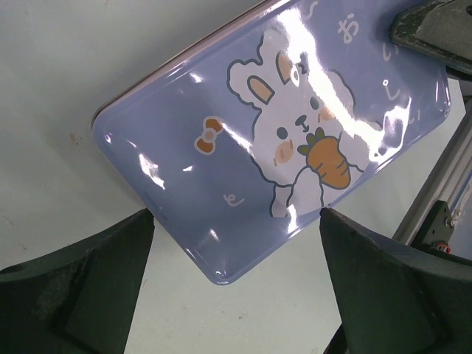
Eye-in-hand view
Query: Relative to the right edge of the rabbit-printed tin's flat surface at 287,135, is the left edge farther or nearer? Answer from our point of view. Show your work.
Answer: Normal (right, down, forward): (0.29, 0.20, -0.93)
Result: Nearer
